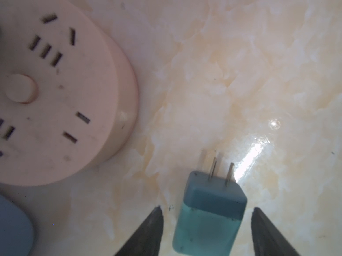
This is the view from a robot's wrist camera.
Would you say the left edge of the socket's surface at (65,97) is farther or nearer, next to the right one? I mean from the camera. Farther
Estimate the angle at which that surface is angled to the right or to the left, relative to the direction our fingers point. To the right by 4 degrees
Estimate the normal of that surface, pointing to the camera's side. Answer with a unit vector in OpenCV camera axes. x=-0.15, y=0.05, z=-0.99
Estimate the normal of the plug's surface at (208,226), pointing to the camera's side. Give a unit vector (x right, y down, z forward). x=-0.17, y=0.09, z=-0.98
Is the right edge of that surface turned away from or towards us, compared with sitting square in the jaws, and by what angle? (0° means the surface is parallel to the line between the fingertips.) Away from us by 3 degrees
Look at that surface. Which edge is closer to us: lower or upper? The upper edge
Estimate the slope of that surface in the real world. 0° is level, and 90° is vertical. 2 degrees
